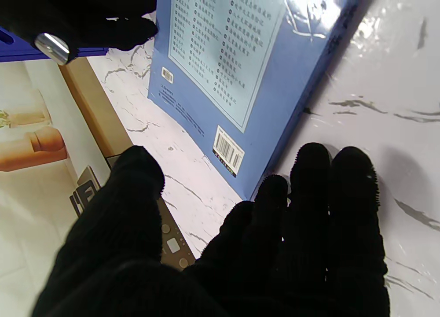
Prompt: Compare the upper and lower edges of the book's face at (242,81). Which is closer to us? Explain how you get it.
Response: Normal (right, down, forward): [-0.78, 0.31, -0.55]
Result: the upper edge

